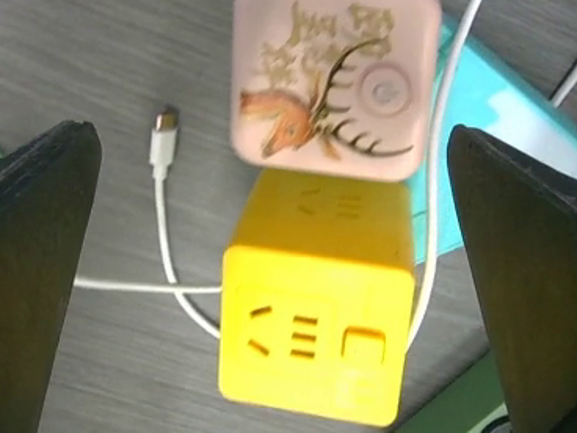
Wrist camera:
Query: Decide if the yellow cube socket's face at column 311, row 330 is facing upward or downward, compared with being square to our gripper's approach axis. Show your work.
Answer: Normal (right, down, forward): [-0.18, 0.46, -0.87]
Fingers: [-0.01, -0.90, 0.43]
Result: upward
